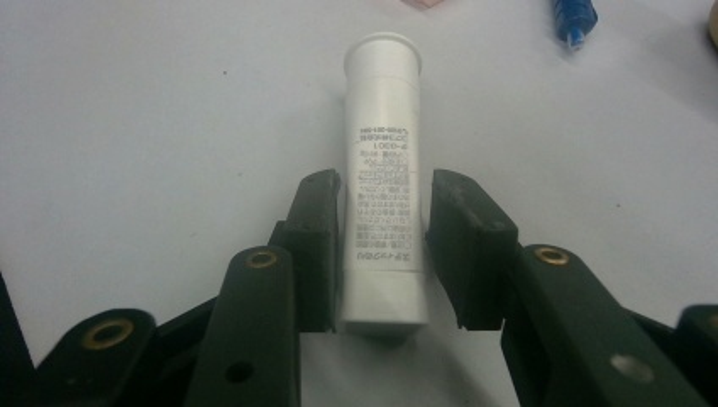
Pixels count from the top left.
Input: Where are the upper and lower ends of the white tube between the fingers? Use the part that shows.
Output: [380, 33] and [386, 334]
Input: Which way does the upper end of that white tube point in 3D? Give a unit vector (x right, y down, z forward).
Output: x=0.01, y=-0.93, z=0.37
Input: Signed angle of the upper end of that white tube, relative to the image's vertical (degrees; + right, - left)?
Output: -1
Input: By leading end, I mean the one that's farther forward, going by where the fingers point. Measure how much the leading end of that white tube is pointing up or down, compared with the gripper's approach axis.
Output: 51 deg up
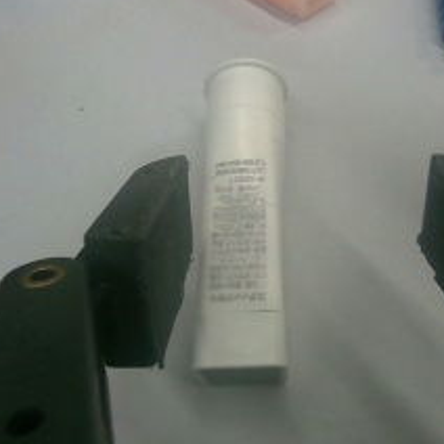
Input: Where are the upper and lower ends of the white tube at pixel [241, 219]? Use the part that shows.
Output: [242, 63] and [240, 380]
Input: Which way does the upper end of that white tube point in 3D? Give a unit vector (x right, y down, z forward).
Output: x=0.02, y=-0.88, z=0.47
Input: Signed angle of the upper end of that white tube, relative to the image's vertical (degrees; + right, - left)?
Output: 0
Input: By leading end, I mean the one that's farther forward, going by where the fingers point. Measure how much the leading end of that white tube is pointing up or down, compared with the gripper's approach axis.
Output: 40 deg up
